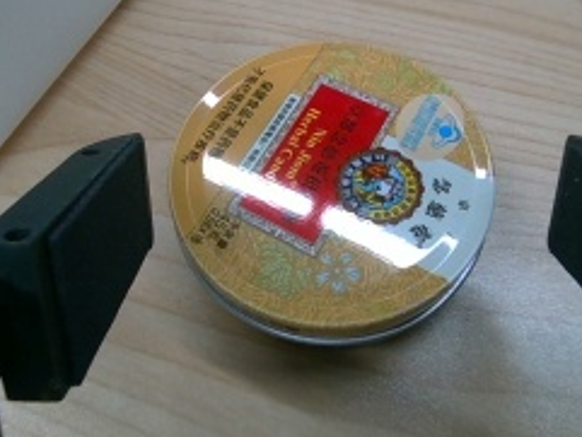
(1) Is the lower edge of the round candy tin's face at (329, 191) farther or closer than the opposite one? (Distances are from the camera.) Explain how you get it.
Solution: Normal (right, down, forward): (-0.05, -0.39, -0.92)
Result: closer
